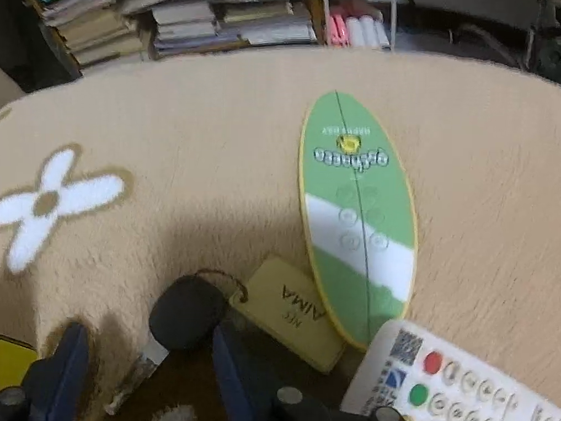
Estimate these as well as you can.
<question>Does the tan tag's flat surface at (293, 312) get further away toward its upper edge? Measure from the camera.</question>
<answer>yes</answer>
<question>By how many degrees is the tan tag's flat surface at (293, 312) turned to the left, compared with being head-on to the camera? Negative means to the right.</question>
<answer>-5</answer>
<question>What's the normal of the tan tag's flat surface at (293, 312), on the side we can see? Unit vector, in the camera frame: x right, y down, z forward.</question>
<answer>x=0.02, y=-0.51, z=-0.86</answer>
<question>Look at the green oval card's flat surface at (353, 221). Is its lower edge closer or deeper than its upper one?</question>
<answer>closer</answer>
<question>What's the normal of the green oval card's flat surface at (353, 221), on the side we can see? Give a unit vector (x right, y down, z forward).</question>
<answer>x=-0.03, y=-0.56, z=-0.83</answer>
